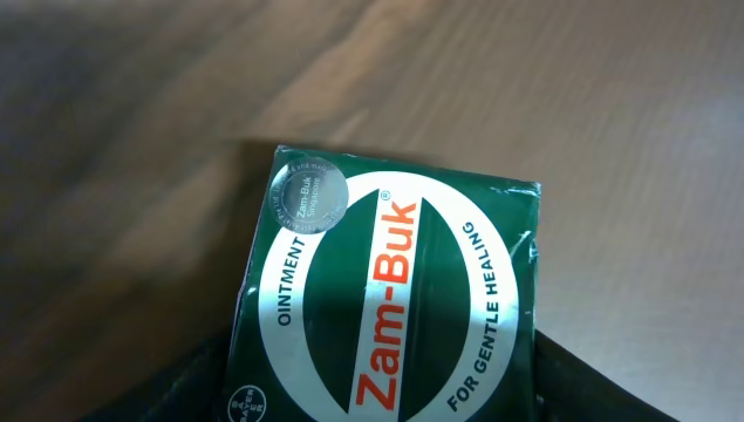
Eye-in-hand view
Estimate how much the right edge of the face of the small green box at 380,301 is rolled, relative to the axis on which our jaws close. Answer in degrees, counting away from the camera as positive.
2

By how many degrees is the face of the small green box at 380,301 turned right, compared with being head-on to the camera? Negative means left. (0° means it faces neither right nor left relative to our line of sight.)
4

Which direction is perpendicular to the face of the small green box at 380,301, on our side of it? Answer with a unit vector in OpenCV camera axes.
[0.05, -0.25, -0.97]

